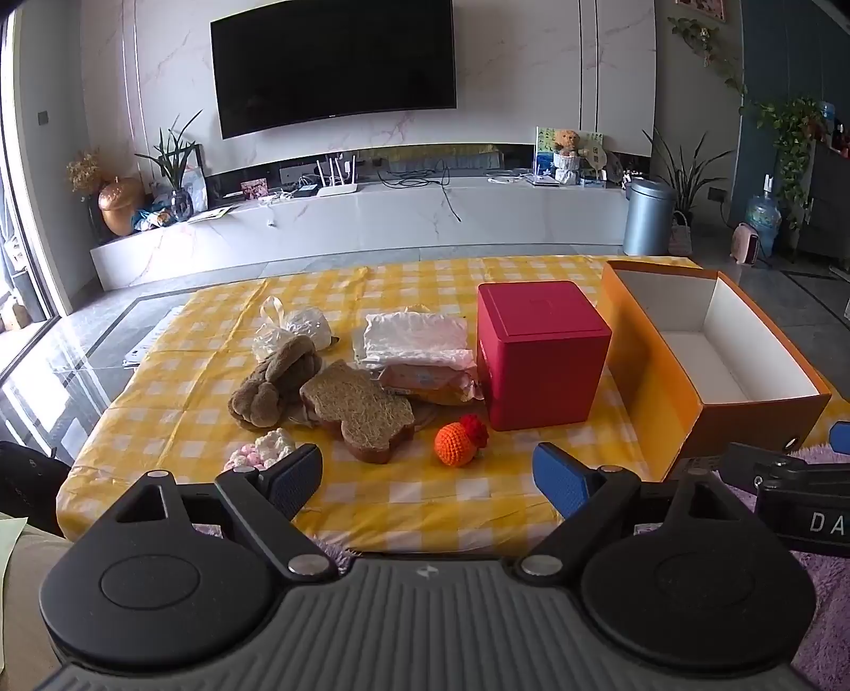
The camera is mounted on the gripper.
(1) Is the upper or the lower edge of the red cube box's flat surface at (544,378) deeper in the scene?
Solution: lower
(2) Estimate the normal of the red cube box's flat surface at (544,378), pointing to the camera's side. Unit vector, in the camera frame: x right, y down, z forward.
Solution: x=0.07, y=0.55, z=-0.83
